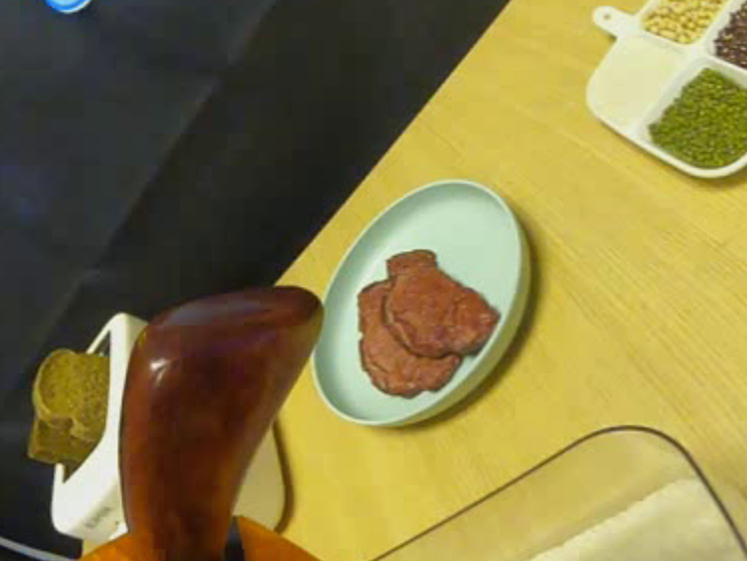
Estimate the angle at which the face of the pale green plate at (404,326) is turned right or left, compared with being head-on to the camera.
left by 46 deg

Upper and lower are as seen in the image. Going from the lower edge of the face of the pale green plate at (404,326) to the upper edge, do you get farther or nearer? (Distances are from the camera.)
farther

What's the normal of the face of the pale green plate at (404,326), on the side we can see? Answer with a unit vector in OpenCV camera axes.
(-0.72, -0.36, -0.60)

